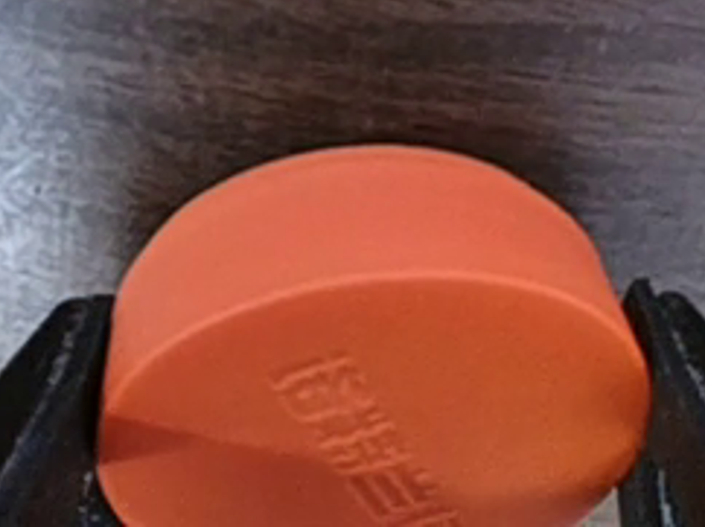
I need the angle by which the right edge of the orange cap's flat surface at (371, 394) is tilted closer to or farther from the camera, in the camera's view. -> farther by 7 degrees
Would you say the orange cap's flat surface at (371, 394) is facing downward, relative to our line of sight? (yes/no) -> yes
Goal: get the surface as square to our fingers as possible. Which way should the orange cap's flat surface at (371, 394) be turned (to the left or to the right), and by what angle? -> turn it left by 5 degrees
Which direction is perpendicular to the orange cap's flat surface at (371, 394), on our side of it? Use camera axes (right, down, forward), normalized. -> (0.07, 0.55, -0.83)
